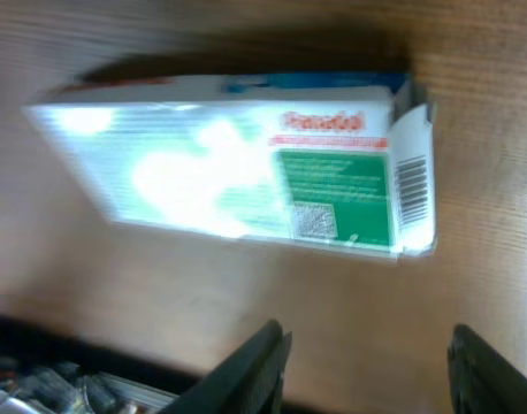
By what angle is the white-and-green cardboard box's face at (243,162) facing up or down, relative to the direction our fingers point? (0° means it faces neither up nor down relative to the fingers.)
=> Down by 15 deg
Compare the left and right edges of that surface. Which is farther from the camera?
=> Left
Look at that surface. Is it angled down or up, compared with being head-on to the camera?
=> Down
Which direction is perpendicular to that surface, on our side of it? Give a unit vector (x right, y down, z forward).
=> [-0.46, 0.61, -0.65]
